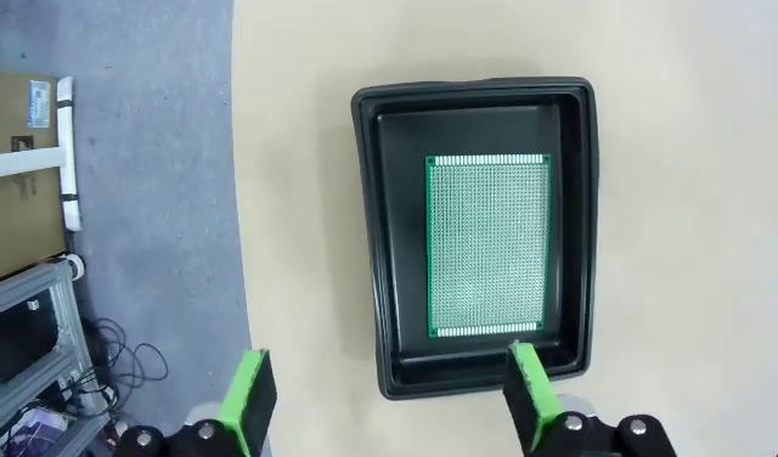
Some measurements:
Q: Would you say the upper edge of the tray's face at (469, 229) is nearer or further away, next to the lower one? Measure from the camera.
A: nearer
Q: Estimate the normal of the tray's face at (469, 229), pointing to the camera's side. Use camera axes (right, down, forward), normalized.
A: [0.00, 0.23, -0.97]
